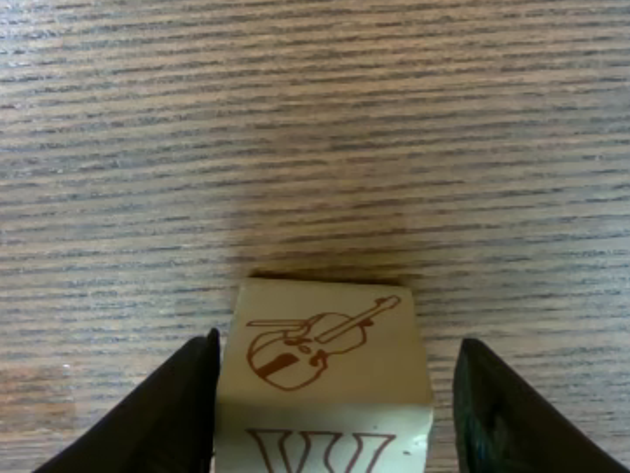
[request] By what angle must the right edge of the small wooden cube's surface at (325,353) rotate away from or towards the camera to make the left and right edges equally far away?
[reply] turn it towards the camera by 3°
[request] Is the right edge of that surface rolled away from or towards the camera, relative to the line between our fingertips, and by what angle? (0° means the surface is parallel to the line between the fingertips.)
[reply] away by 3°
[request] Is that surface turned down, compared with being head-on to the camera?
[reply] no
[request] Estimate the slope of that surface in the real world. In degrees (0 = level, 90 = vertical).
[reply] 84°
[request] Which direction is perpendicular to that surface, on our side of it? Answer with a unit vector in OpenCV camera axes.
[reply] (0.03, -0.82, -0.57)
